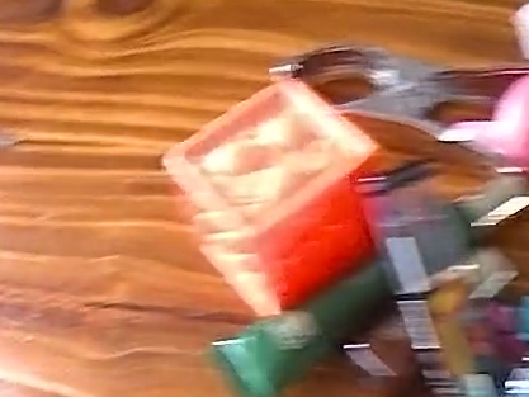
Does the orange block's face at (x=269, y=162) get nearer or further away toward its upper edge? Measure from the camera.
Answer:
further away
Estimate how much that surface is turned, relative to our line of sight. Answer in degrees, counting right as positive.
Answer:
-14
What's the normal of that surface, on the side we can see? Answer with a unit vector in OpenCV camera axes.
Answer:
(-0.19, -0.63, -0.75)
